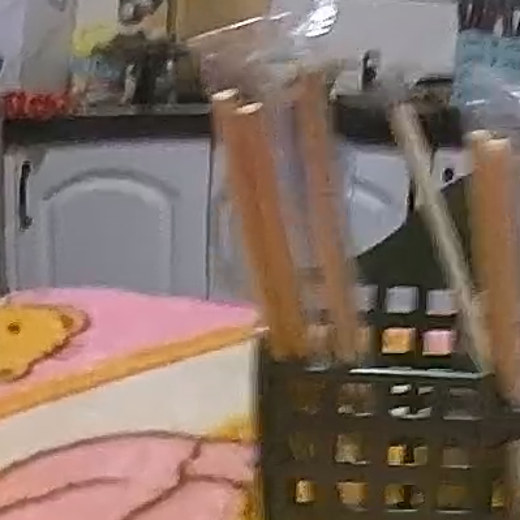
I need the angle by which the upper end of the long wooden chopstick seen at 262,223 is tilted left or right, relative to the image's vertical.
12° left
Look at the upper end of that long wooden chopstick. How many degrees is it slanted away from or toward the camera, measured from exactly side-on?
32° toward
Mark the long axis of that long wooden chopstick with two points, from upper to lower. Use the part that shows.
234,88 and 294,359
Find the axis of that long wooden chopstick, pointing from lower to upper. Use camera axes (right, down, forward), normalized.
[-0.20, -0.80, -0.56]
